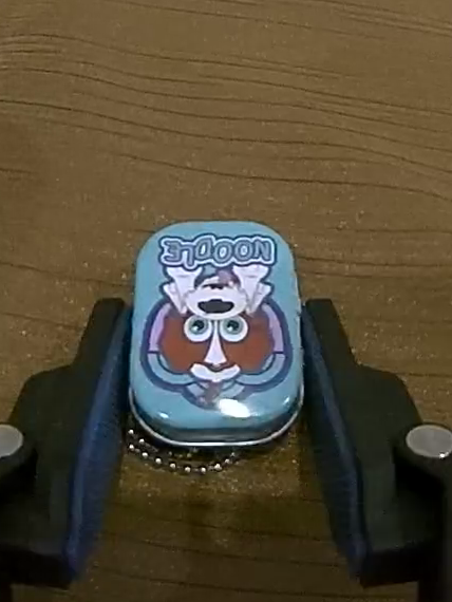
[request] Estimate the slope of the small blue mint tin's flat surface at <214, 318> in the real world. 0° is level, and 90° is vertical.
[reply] 3°
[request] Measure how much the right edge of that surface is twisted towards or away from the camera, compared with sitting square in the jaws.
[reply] 0°
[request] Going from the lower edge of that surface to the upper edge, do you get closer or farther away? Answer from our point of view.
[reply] farther away
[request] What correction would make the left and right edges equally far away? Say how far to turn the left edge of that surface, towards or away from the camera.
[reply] 0°
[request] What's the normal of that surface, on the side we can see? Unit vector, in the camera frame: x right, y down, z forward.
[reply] x=0.02, y=-0.47, z=-0.88
